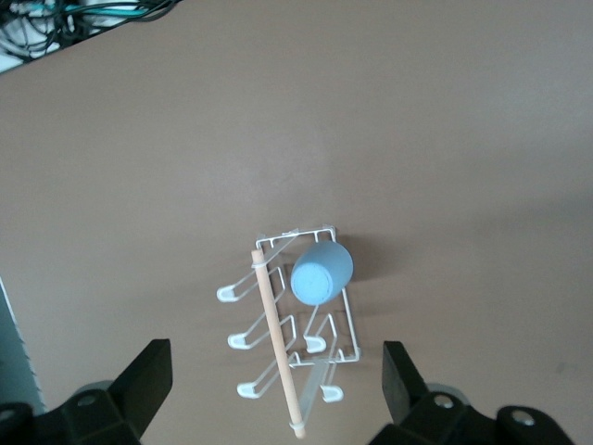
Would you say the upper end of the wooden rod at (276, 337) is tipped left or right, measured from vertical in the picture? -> left
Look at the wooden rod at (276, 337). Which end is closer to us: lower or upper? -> upper
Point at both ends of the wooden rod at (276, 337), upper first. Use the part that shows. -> (255, 247) and (301, 439)
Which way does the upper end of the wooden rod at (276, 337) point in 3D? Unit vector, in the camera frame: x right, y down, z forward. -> x=-0.21, y=-0.97, z=-0.12
